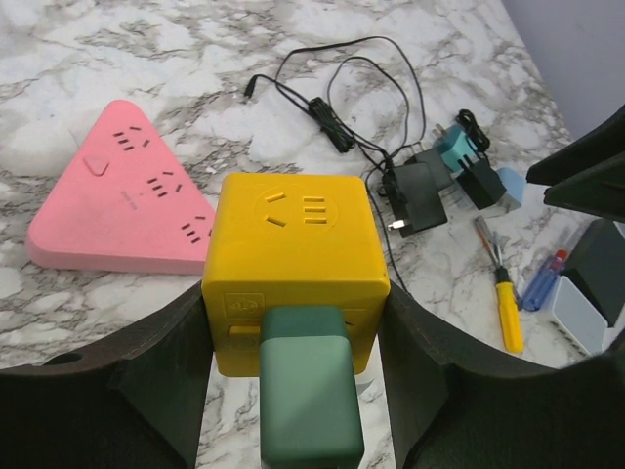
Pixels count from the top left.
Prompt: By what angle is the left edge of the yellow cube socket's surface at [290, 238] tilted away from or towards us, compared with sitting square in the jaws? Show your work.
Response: Normal (right, down, forward): (0.06, -0.73, -0.68)
Line between the fingertips: (1.00, 0.00, -0.01)
Result: 4° towards

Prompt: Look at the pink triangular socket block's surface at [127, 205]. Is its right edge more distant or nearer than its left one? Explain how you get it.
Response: Normal (right, down, forward): (0.56, -0.37, -0.74)
Result: more distant

